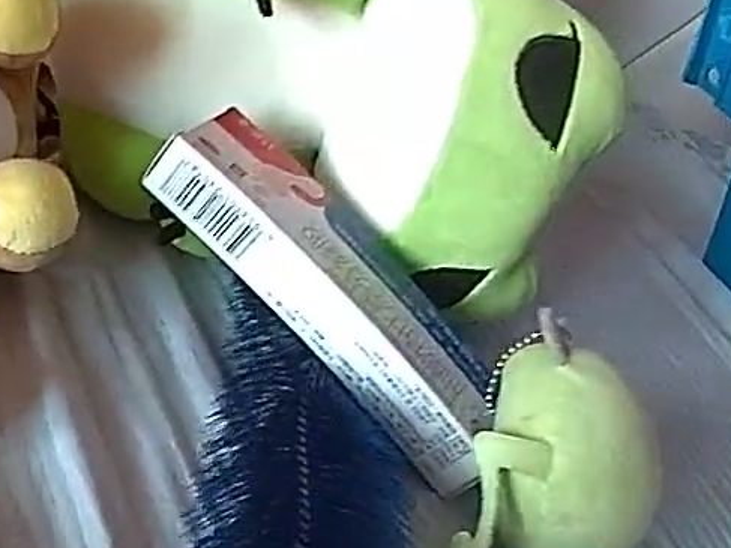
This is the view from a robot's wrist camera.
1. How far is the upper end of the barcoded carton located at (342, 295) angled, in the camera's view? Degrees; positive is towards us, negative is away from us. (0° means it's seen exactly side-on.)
0
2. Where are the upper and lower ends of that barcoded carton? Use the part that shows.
(181, 131) and (487, 473)
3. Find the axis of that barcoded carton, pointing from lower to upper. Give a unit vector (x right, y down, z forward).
(-0.67, -0.75, -0.01)
